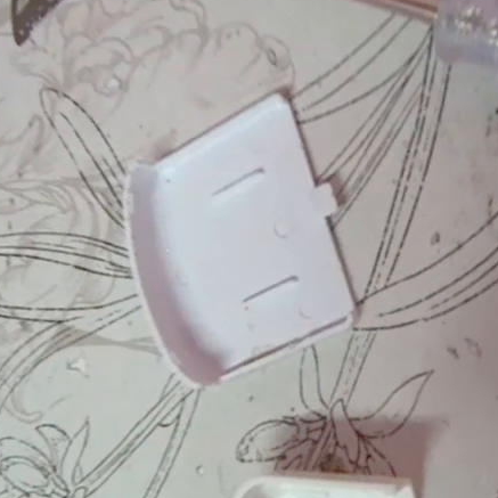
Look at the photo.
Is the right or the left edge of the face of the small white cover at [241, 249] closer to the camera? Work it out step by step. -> Normal (right, down, forward): [-0.52, -0.06, -0.85]
Result: right
